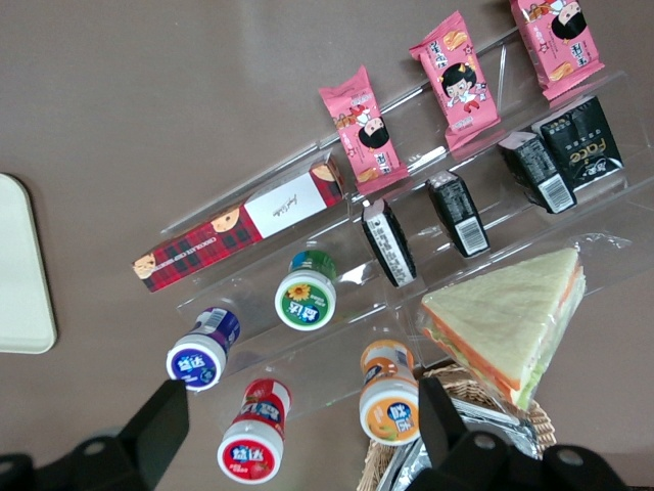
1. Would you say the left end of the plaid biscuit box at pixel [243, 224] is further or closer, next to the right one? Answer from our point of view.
further
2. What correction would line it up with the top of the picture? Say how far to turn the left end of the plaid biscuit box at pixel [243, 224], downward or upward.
turn it 28° upward
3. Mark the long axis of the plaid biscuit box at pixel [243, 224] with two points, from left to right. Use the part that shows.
[139, 280] and [339, 173]
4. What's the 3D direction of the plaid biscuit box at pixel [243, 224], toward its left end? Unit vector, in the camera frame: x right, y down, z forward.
[-0.88, 0.43, 0.20]
